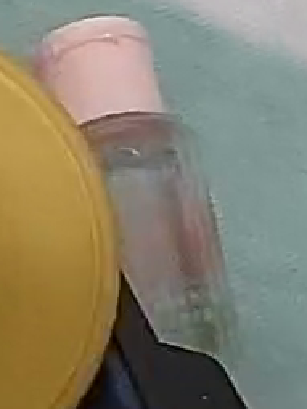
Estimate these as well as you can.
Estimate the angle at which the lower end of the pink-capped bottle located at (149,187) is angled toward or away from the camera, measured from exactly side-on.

10° toward the camera

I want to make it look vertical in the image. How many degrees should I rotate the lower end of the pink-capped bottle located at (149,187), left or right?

turn it 19° left

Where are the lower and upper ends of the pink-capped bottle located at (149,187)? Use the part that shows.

(206,359) and (87,15)

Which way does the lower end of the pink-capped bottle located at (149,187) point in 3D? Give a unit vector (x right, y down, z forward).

x=0.33, y=0.93, z=-0.14

